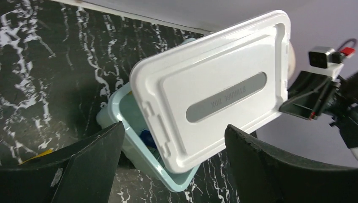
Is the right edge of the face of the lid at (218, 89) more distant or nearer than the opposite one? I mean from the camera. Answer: more distant
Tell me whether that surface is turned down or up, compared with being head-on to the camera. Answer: down
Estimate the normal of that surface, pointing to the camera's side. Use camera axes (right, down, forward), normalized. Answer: [0.40, 0.33, -0.85]
